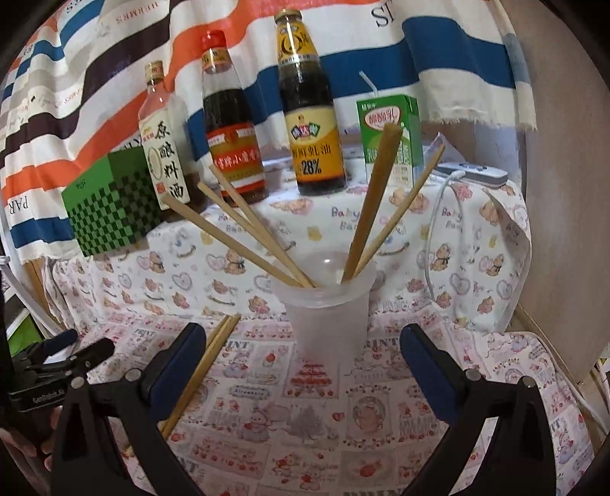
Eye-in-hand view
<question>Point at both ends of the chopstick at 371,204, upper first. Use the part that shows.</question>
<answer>394,123 and 344,284</answer>
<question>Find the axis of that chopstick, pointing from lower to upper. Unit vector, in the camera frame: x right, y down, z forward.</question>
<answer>(0.03, -0.59, -0.81)</answer>
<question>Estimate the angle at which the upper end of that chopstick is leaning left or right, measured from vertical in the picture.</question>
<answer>18° right.</answer>
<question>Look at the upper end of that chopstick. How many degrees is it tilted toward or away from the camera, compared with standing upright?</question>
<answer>29° toward the camera.</answer>
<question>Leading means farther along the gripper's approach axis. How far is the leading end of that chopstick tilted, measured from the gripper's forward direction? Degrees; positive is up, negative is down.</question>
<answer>-48</answer>
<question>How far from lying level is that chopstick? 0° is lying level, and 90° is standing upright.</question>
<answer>58°.</answer>
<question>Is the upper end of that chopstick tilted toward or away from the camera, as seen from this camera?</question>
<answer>Toward the camera.</answer>
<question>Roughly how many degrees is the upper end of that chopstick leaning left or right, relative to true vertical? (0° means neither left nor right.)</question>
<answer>18° right.</answer>
